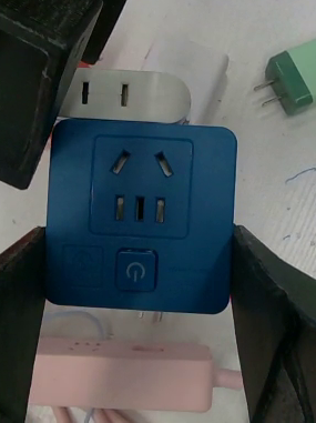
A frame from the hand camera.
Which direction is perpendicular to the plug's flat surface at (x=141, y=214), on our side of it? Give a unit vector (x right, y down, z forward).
(-0.05, 0.06, -1.00)
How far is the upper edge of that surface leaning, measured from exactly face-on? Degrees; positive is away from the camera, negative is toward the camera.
-4
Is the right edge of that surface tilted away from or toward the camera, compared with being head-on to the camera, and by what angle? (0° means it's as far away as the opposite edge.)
Toward the camera by 5 degrees
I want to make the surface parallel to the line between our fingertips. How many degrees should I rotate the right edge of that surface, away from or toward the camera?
Turn it away from the camera by 3 degrees
